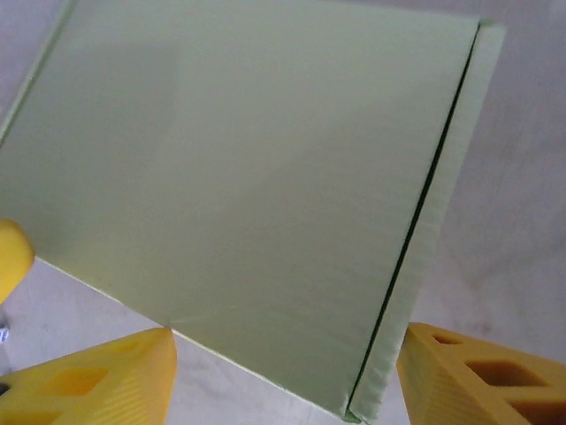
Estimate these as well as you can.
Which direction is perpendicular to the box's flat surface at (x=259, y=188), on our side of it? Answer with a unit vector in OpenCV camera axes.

[-0.23, -0.26, -0.94]

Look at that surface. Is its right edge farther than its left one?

no

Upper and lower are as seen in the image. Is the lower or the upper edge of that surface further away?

upper

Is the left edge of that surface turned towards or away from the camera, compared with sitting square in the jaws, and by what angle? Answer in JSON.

{"direction": "away", "degrees": 13}

